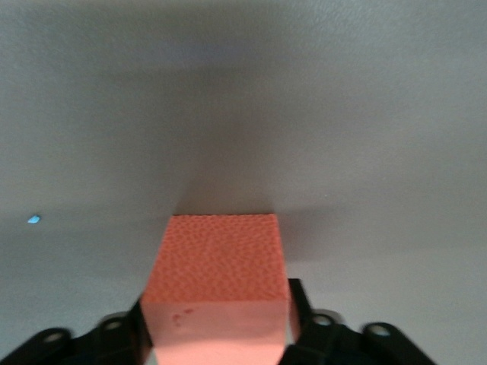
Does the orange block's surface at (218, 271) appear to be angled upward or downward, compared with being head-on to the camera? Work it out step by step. Normal (right, down, forward): (-0.02, -0.88, -0.47)
Result: Up.
